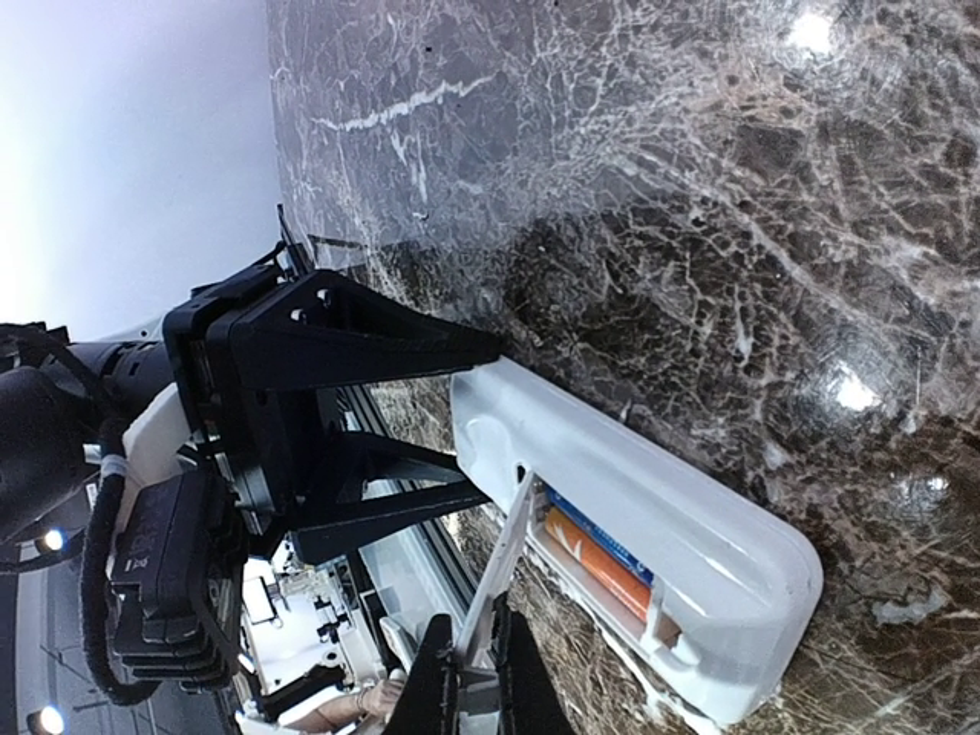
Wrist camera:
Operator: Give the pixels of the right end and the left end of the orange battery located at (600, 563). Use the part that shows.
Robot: (654, 611) and (546, 514)
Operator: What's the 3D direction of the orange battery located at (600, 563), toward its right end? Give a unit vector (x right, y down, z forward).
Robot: x=0.45, y=0.28, z=-0.85
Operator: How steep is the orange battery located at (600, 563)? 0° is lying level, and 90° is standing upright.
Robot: 1°
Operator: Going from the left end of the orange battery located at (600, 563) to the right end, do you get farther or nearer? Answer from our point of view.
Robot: nearer
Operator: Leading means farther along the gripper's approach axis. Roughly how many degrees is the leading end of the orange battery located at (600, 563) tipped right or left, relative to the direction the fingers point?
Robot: left by 26°
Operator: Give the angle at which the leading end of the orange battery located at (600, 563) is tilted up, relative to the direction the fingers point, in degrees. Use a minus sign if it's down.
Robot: -7
